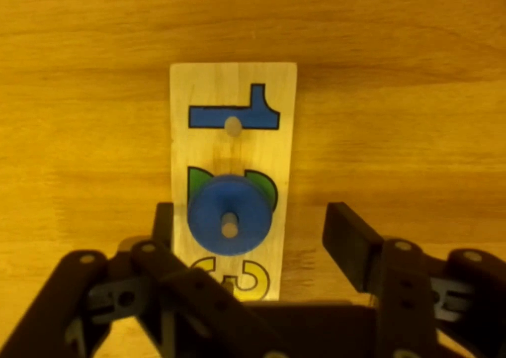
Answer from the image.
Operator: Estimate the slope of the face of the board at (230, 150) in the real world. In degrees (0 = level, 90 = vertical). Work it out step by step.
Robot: Normal (right, down, forward): x=0.08, y=0.27, z=-0.96
Up: x=0.07, y=0.29, z=-0.96
Result: 1 degree.
